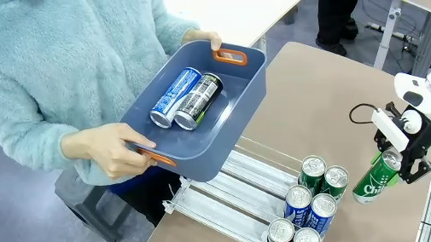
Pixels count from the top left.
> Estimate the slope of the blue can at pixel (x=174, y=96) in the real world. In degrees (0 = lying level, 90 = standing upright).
4°
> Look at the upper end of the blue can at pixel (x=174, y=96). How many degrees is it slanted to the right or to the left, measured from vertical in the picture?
To the right by 36°
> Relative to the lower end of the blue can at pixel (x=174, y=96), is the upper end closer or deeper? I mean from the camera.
Deeper
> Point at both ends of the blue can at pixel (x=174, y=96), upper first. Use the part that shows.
(x=195, y=69) and (x=155, y=123)
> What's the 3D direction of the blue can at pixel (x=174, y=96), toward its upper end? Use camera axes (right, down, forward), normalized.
x=0.47, y=-0.76, z=0.45
